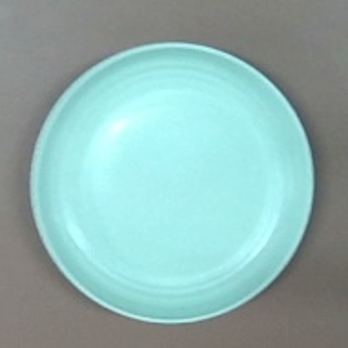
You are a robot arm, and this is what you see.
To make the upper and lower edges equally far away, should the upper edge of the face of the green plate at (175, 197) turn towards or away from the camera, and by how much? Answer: Turn it away from the camera by 8 degrees.
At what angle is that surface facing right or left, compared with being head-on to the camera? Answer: Right by 1 degree.
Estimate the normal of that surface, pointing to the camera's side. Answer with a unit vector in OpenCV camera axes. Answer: (0.02, 0.11, -0.99)
